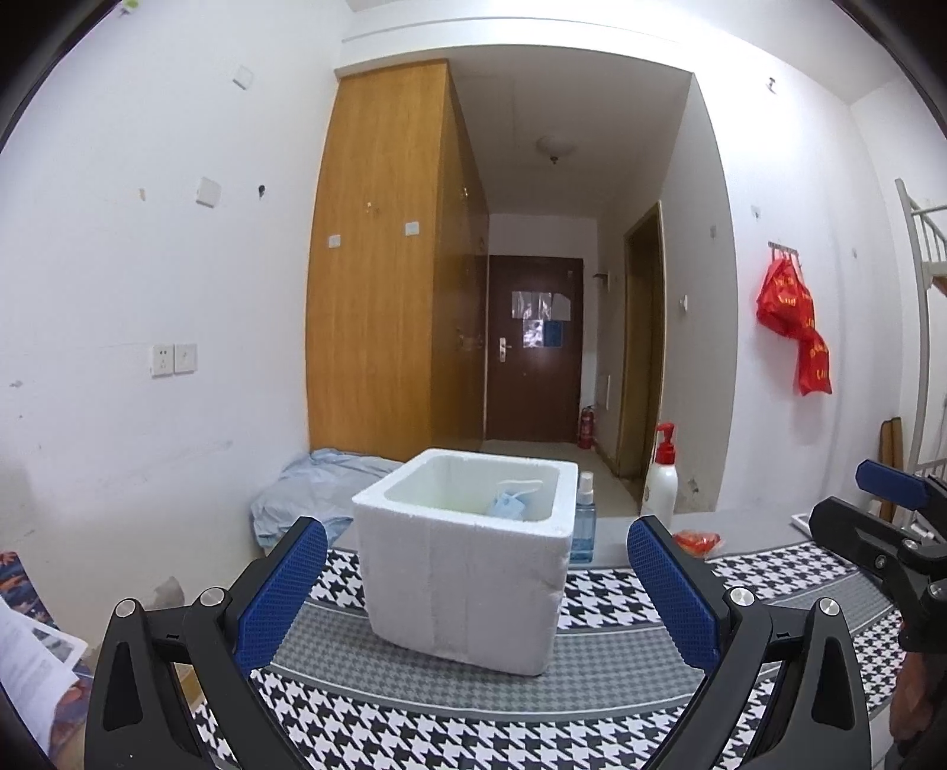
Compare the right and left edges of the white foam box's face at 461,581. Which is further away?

left

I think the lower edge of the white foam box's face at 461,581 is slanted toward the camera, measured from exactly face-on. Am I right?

no

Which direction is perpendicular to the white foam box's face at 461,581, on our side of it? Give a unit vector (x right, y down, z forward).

[-0.28, 0.09, -0.96]

